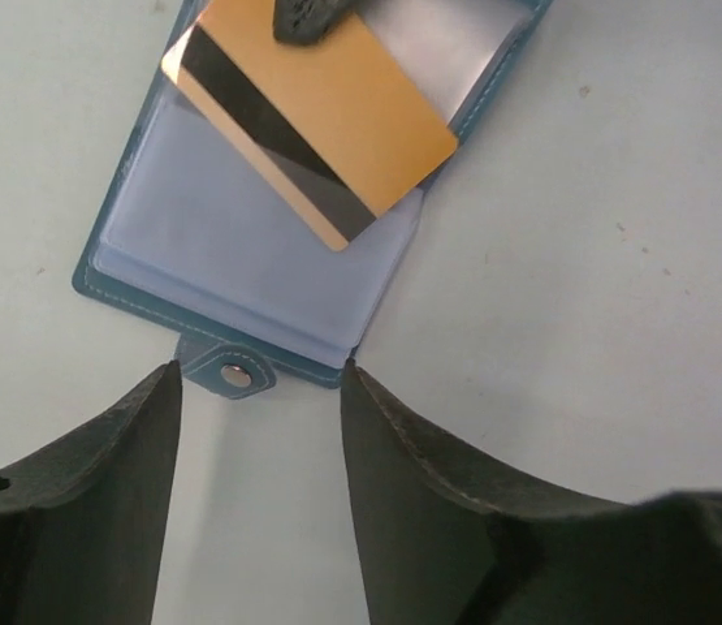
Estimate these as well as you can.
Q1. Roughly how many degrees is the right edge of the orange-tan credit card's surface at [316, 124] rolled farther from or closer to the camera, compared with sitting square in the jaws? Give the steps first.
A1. Normal (right, down, forward): (0.15, 0.40, -0.91)
Line between the fingertips: (0.98, 0.00, 0.17)
Result: closer by 1 deg

